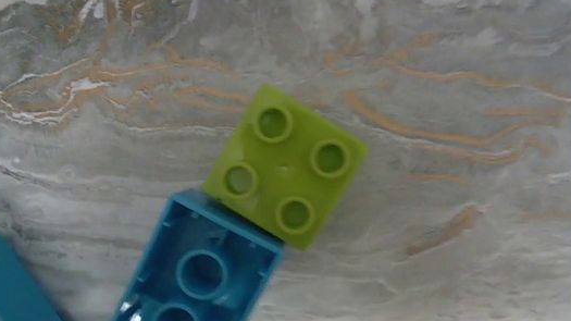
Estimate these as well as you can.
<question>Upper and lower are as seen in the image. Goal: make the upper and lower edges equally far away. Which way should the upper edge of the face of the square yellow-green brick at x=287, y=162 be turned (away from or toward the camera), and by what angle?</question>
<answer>Turn it away from the camera by 2°</answer>
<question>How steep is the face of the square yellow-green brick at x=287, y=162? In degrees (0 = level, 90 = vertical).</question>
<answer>1°</answer>
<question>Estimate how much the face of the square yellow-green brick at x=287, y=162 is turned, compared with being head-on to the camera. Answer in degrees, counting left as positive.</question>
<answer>2</answer>
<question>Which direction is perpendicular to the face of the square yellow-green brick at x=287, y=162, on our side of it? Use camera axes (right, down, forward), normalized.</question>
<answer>[-0.04, 0.02, -1.00]</answer>
